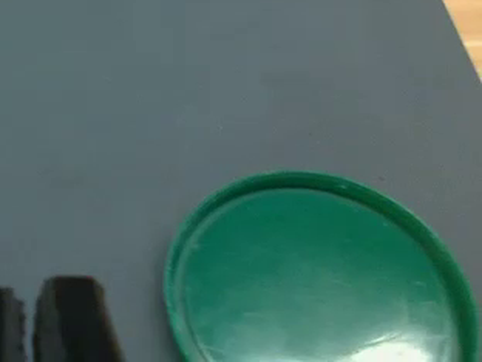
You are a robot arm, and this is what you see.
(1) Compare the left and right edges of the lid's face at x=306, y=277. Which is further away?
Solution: Right.
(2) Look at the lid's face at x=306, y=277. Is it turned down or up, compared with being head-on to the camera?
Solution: Up.
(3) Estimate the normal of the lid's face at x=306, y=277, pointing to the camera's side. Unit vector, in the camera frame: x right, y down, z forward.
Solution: x=0.08, y=-0.57, z=-0.82
